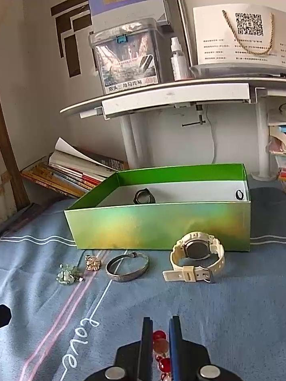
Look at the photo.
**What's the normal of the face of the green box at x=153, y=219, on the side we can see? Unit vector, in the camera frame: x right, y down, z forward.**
[-0.31, 0.35, -0.89]

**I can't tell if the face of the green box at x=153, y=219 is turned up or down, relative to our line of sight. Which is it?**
down

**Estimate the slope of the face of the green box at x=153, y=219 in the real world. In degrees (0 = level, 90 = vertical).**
90°

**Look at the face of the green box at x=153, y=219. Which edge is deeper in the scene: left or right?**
the left edge

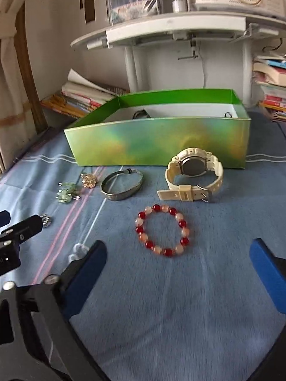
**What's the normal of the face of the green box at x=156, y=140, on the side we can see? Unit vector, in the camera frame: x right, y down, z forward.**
[-0.29, 0.68, -0.68]

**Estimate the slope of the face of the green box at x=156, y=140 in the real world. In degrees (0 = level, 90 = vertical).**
90°

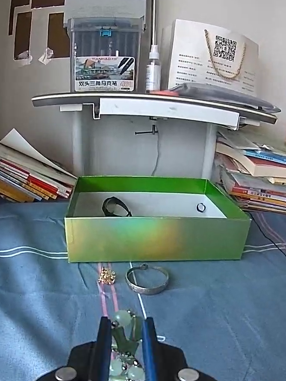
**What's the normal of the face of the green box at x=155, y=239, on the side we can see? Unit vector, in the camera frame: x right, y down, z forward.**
[0.14, 0.33, -0.93]

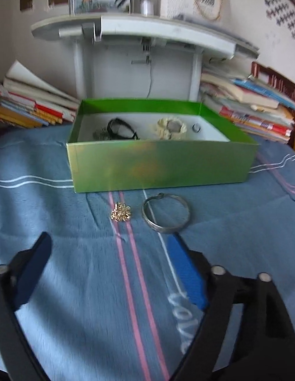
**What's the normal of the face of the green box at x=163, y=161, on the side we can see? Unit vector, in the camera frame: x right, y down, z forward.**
[0.21, 0.68, -0.70]

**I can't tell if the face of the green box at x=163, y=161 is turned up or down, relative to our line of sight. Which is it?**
down

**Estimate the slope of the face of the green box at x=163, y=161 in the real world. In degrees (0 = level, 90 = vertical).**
90°

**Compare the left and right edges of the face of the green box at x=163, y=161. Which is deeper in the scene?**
the right edge

